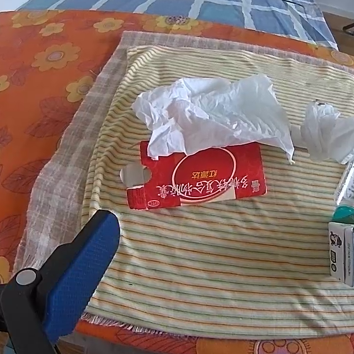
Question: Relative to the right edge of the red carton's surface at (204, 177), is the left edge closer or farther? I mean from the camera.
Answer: closer

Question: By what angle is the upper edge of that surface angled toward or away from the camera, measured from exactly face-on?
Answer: 7 degrees away

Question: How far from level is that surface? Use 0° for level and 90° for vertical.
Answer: 29 degrees

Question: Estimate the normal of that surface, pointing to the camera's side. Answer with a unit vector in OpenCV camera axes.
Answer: [0.08, -0.12, -0.99]

